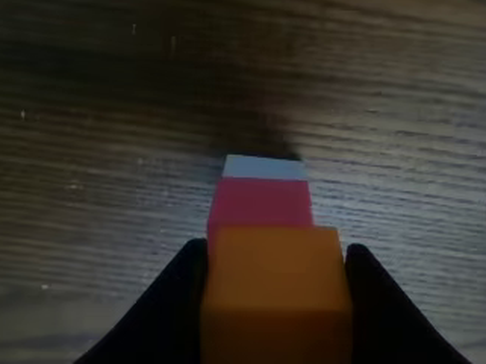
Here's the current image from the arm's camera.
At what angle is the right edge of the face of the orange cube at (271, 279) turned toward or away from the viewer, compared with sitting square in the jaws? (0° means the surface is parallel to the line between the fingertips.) Away from the viewer by 3 degrees
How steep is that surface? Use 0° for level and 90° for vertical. 79 degrees
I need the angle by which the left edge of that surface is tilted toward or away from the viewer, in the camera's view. Toward the viewer by 4 degrees
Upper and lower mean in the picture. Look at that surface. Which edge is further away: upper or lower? The upper edge
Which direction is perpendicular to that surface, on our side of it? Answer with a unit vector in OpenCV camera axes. x=0.02, y=-0.83, z=-0.55
